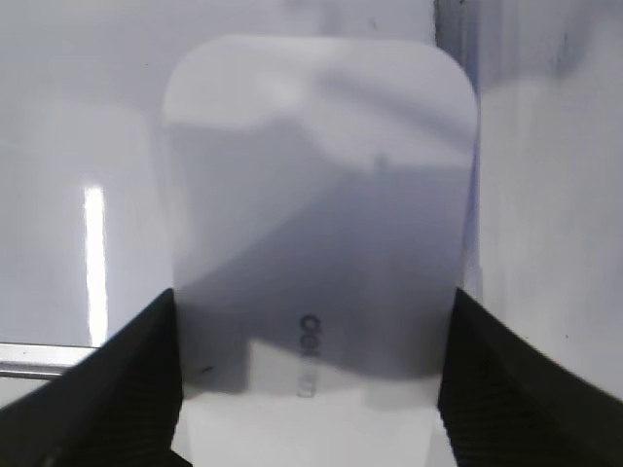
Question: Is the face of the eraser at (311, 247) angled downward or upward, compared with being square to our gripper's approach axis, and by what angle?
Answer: 7 degrees up.

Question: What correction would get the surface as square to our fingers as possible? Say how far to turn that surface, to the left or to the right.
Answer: Turn it 2 degrees right.

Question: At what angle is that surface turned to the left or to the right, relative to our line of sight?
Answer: 1 degree left.

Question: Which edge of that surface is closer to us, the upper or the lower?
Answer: Upper.

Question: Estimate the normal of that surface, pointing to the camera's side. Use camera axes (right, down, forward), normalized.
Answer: x=-0.01, y=0.34, z=-0.94

